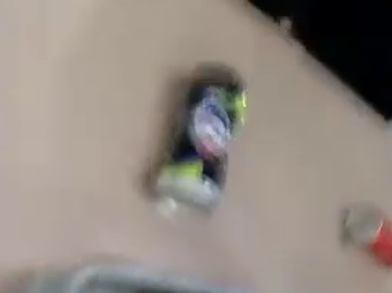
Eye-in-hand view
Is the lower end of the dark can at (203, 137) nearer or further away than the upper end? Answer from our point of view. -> nearer
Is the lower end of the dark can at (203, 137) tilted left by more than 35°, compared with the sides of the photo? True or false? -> false
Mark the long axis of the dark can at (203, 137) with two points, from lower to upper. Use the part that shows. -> (184, 208) and (225, 68)
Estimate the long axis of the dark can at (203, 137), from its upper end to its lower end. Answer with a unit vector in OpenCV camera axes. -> x=-0.23, y=0.82, z=-0.52
